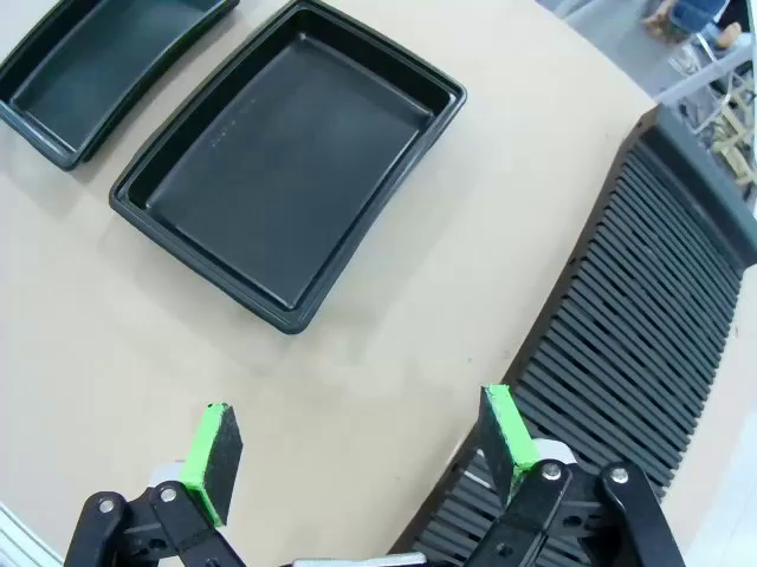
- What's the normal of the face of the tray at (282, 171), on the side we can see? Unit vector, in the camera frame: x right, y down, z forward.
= (0.19, -0.15, -0.97)
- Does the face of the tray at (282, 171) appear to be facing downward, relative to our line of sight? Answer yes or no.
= no
